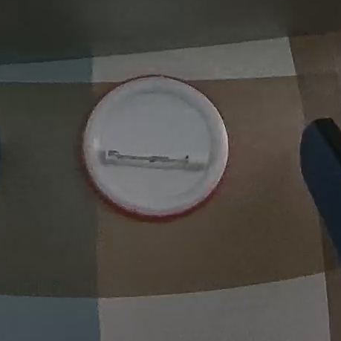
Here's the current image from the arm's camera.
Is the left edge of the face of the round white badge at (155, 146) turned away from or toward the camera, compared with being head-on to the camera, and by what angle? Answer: 6 degrees toward
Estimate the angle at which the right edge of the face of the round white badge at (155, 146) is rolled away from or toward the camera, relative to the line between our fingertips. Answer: 4 degrees away
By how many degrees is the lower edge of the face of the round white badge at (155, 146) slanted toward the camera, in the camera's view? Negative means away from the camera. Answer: 12
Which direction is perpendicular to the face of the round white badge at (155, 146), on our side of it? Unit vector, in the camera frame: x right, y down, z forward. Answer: (0.13, -0.16, -0.98)
